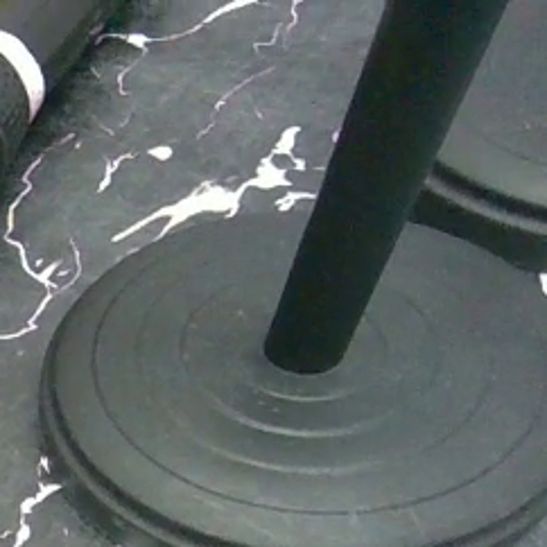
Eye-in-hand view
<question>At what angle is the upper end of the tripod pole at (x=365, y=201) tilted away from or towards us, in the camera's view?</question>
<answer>Towards us by 39 degrees.</answer>
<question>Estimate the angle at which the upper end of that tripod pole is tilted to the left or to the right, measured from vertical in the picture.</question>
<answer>To the right by 22 degrees.</answer>
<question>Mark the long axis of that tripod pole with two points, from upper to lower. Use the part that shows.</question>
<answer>(x=446, y=0) and (x=298, y=373)</answer>
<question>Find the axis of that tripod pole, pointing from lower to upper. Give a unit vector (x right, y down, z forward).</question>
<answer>[0.15, -0.73, -0.67]</answer>
